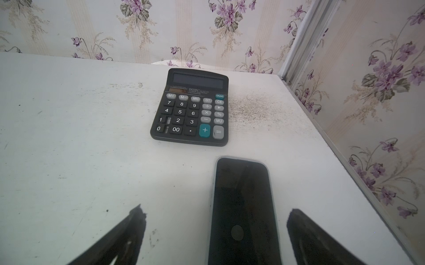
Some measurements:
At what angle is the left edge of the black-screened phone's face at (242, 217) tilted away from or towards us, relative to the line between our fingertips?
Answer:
towards by 5 degrees
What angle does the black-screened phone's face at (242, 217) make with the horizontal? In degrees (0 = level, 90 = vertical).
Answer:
2 degrees
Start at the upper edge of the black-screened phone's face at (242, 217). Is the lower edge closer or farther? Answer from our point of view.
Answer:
closer
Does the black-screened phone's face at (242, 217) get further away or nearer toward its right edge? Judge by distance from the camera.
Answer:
further away
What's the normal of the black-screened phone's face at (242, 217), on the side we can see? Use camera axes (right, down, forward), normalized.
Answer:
[0.08, -0.68, -0.73]
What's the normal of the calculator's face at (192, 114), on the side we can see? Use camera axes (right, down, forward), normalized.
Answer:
[0.08, -0.57, -0.82]
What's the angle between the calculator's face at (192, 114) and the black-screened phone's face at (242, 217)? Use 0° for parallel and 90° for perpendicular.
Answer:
8 degrees
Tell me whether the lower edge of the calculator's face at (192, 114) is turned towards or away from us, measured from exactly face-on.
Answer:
towards
